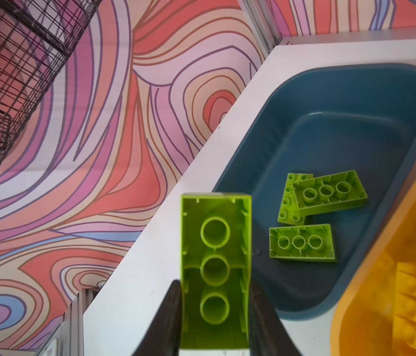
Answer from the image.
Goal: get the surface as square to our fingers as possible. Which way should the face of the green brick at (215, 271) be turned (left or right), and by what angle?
Turn it 1 deg left.
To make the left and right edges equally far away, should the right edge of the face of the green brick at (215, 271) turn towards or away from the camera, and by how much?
Turn it 3 deg towards the camera.
